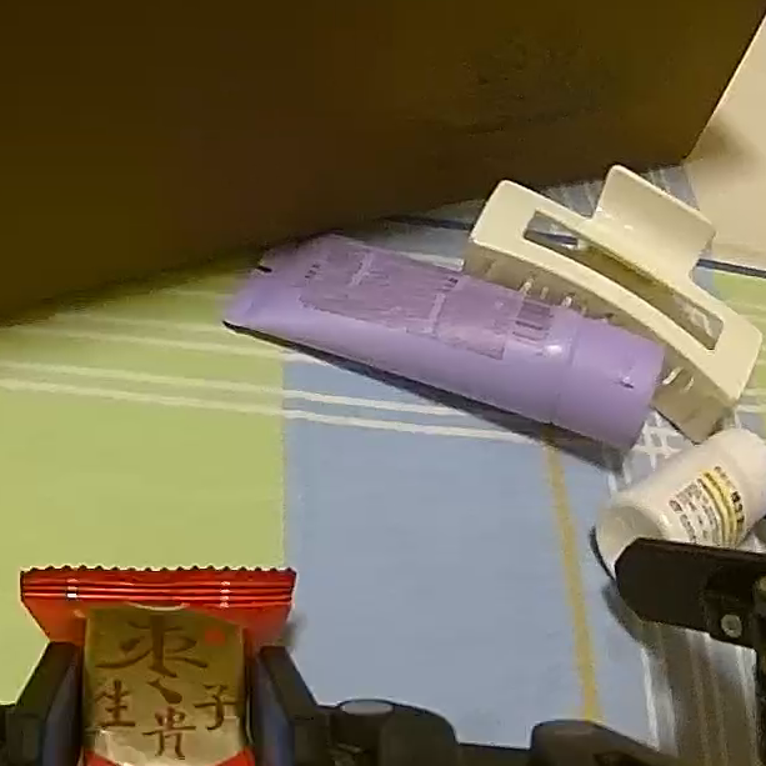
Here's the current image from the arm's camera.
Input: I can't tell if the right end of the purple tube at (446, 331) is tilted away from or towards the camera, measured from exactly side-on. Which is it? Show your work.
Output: Ends: right (652, 402); left (237, 267)
Axis, left to right (right, down, forward): x=0.92, y=0.31, z=-0.24
Result: Towards.
